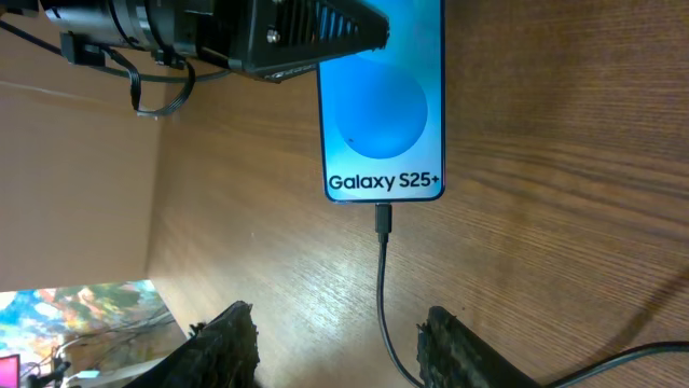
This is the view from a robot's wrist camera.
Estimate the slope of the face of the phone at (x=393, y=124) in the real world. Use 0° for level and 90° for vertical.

38 degrees.

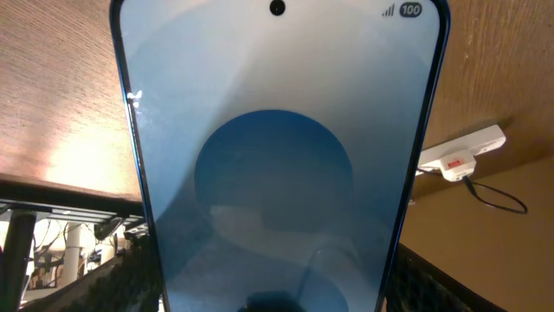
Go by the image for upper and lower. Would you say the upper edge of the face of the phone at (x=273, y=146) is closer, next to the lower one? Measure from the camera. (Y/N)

Y

